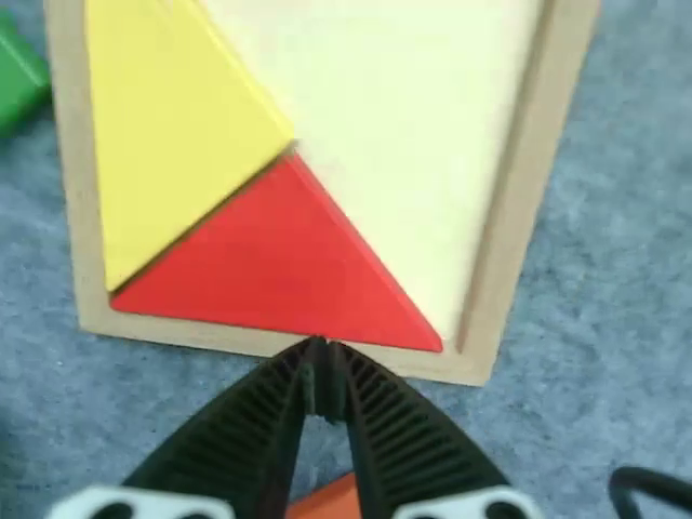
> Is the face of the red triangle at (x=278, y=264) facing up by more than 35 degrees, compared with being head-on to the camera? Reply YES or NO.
NO
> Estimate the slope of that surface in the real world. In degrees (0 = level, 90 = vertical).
0 degrees.
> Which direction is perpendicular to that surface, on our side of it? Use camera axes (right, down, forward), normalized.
x=-0.06, y=0.37, z=-0.93
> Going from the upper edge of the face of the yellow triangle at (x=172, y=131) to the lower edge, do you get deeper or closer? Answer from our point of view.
Deeper.
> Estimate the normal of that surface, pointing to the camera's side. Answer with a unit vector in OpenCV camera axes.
x=-0.07, y=0.38, z=-0.92
